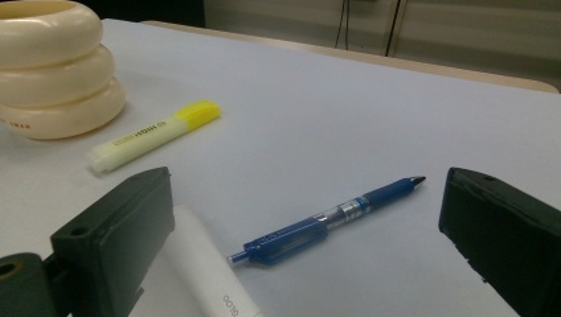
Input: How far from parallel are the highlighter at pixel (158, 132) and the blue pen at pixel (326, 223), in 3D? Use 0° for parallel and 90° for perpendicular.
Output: 24 degrees
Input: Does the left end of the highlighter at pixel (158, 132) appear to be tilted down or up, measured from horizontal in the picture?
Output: Down
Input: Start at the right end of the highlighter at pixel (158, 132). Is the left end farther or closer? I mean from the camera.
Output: Closer
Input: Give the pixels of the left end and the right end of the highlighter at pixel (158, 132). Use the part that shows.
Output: (90, 166) and (217, 103)
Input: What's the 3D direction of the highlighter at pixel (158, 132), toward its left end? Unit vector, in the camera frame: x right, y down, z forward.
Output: [-0.62, 0.49, -0.62]
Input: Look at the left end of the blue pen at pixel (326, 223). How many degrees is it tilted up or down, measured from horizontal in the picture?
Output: Down by 26 degrees
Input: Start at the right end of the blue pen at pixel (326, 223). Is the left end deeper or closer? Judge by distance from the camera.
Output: Closer
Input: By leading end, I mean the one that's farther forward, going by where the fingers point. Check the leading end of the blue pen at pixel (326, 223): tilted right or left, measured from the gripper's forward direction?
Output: Right
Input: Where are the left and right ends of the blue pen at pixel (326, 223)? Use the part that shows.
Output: (231, 268) and (424, 175)
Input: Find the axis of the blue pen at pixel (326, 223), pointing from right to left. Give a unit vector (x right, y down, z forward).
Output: [-0.88, 0.31, -0.36]
